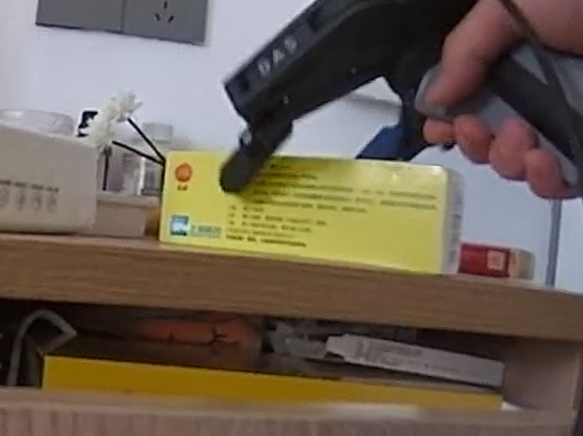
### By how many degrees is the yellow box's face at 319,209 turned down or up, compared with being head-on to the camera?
5 degrees up

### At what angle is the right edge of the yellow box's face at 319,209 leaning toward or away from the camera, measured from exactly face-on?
23 degrees toward

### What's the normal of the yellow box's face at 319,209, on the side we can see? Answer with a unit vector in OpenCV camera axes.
[-0.42, -0.06, -0.91]

